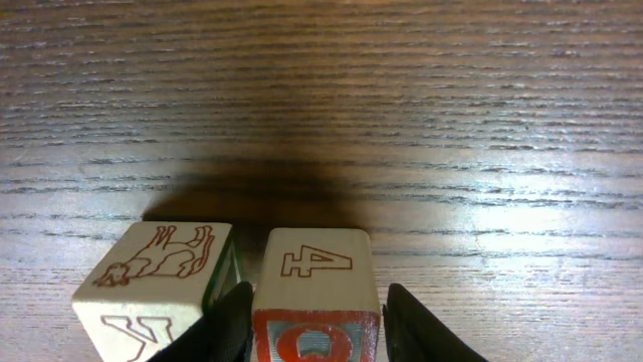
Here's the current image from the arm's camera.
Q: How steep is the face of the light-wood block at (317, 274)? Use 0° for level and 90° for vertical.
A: 89 degrees.
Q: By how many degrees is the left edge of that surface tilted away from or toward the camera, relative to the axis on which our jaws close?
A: 0 degrees.
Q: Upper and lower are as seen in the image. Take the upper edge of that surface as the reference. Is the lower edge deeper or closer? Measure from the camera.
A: Closer.
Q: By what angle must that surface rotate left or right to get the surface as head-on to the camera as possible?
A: 0 degrees.
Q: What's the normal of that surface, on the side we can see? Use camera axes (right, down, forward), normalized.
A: x=0.00, y=-0.87, z=-0.49
